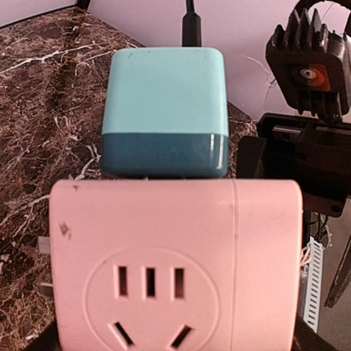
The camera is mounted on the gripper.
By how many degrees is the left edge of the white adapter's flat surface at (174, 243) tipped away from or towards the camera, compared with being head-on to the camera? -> 2° away
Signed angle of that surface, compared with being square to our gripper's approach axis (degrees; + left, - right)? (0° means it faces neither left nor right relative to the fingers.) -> 2
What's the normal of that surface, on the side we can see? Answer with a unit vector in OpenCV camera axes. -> (-0.03, -0.07, -1.00)
